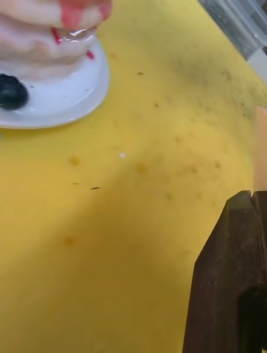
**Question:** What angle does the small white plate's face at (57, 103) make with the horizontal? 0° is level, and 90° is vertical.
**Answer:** 14 degrees

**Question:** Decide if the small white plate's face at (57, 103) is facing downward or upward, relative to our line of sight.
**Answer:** Up

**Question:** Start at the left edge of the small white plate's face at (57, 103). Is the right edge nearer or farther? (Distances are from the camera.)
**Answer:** Farther

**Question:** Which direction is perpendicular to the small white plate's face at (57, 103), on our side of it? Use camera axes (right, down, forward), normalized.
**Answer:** (0.66, -0.31, -0.69)

